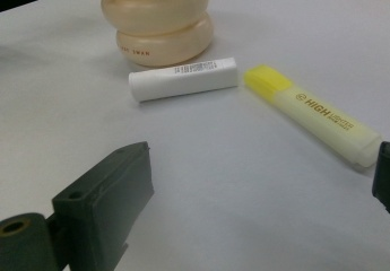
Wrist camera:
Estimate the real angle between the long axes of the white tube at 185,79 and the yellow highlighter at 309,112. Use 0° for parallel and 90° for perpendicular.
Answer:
68 degrees
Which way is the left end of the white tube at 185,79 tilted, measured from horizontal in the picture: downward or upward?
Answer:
down
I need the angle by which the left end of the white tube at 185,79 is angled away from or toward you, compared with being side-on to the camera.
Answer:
3 degrees away
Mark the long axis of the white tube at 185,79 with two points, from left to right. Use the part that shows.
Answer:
130,88 and 237,70
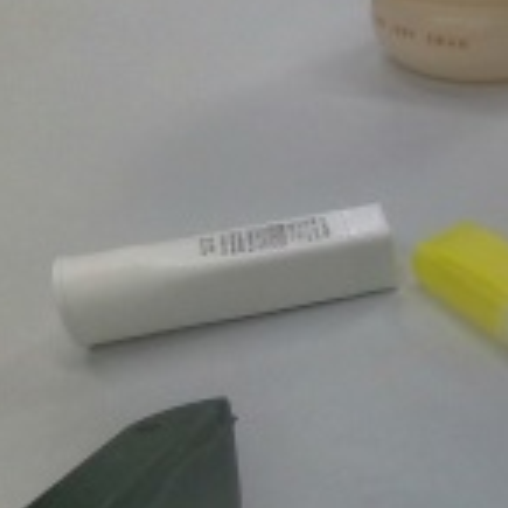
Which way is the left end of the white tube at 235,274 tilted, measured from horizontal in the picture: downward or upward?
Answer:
down
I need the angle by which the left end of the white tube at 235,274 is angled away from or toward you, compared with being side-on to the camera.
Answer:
3 degrees away
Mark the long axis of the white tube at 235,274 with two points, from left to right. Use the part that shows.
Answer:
56,302 and 394,249
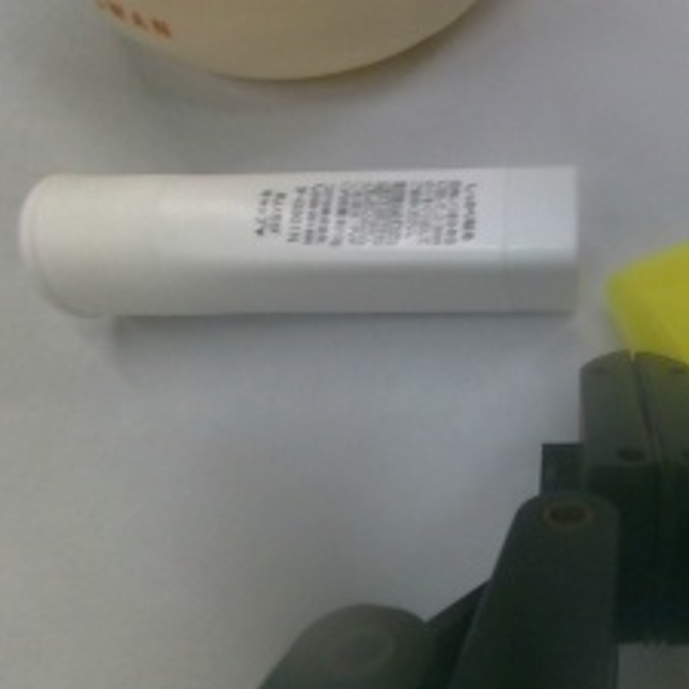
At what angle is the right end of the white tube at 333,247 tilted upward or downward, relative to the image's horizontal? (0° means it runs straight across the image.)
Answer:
1 degree down
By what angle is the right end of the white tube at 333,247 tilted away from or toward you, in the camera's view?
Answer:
21 degrees toward
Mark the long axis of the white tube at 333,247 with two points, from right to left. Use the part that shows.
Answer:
577,252 and 20,240
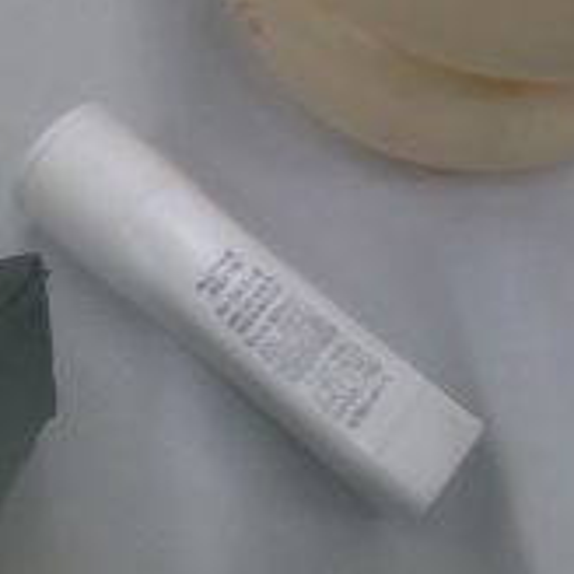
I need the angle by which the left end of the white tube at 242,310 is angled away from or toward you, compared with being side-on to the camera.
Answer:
8 degrees away
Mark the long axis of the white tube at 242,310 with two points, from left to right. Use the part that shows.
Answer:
40,138 and 446,484
